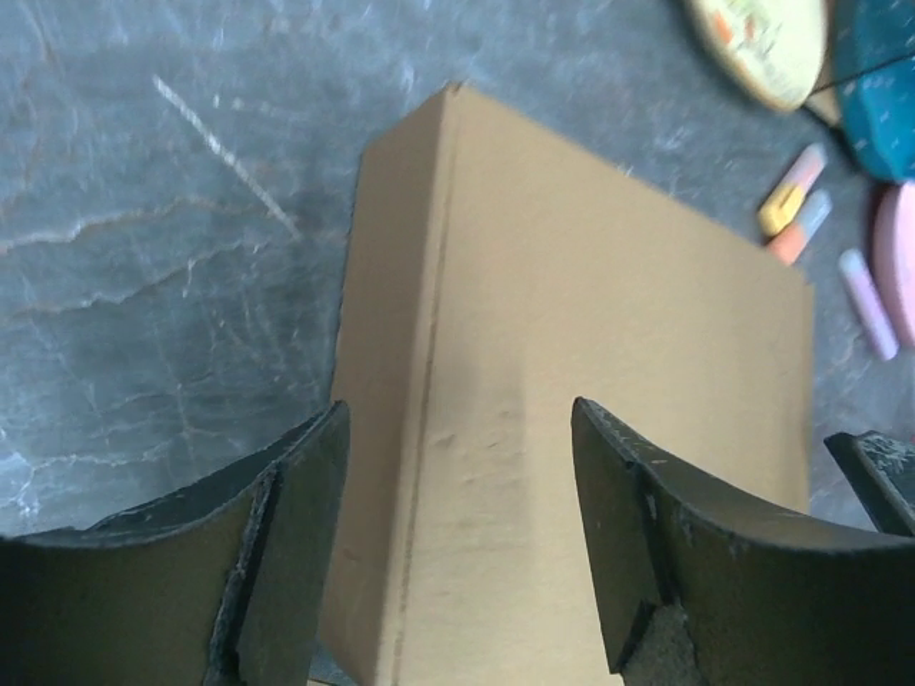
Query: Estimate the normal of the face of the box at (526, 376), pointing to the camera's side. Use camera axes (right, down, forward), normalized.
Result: [0.58, -0.07, -0.81]
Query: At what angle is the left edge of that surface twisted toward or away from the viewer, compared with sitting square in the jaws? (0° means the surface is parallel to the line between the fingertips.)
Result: 36° toward
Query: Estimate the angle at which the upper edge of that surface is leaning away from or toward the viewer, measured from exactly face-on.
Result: 2° away
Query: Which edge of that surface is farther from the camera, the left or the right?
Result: right
